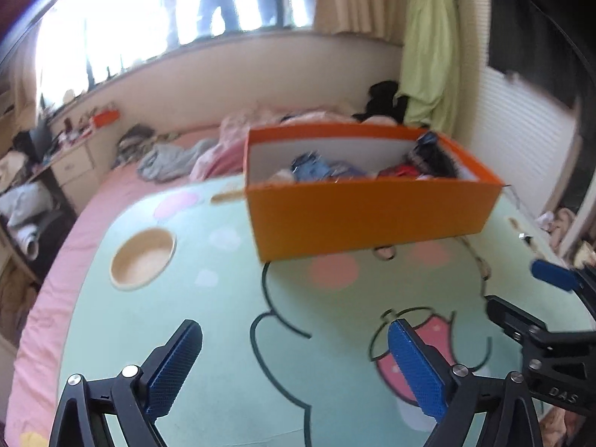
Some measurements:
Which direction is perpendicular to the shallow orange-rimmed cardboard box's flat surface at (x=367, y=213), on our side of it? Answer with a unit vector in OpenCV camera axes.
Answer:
x=0.17, y=0.67, z=-0.72
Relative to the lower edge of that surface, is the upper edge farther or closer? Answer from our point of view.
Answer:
Closer.
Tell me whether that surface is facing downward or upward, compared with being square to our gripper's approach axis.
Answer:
Down.
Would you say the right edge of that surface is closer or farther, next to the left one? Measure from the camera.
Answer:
Farther.
